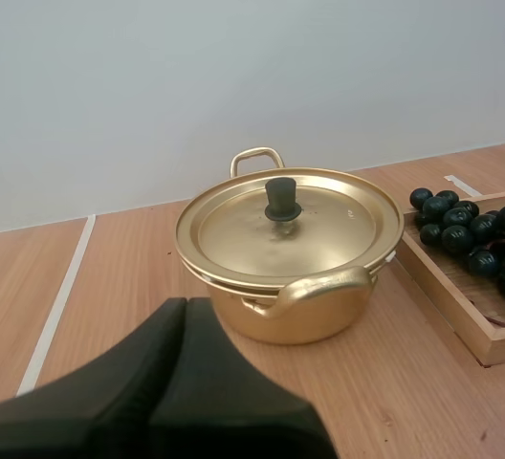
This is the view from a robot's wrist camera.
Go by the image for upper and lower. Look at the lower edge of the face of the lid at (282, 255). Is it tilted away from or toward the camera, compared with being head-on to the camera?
toward the camera

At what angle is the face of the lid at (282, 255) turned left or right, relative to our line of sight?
left by 5 degrees

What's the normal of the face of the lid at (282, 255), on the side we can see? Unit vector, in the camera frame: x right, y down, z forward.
[-0.10, -0.84, -0.53]

